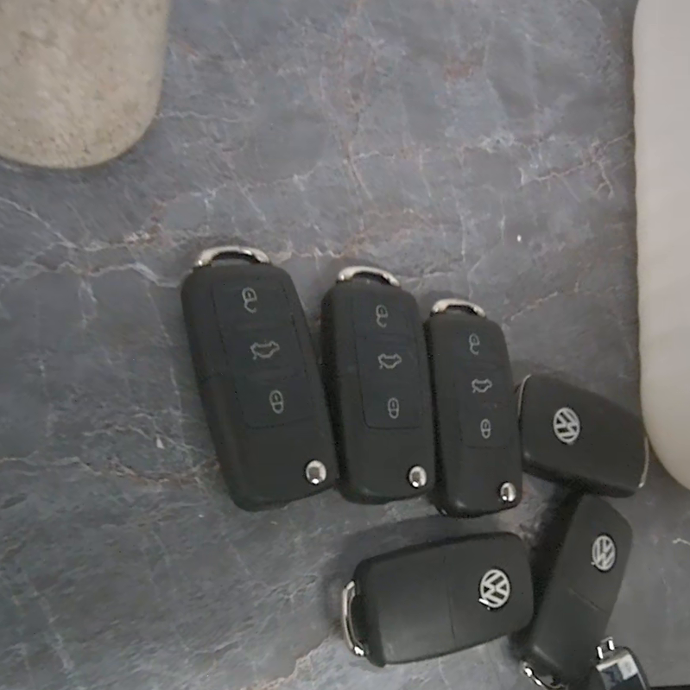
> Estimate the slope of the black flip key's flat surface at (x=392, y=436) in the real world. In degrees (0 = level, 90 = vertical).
1°.
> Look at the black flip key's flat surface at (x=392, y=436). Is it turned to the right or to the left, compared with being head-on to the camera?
Right.
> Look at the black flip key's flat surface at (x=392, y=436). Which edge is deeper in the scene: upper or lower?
Upper.
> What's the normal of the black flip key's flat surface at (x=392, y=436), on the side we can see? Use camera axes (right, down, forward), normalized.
x=0.38, y=-0.27, z=-0.88
